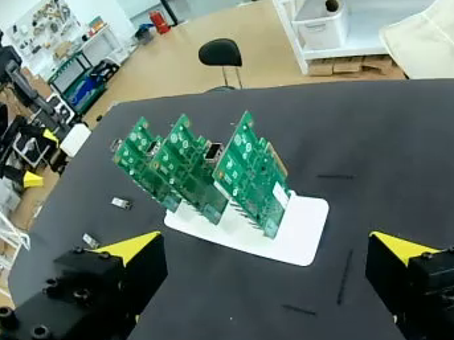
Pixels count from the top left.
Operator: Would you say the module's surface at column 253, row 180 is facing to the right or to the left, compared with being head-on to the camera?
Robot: right
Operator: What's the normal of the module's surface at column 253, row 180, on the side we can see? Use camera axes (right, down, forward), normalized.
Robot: [0.77, 0.12, -0.63]
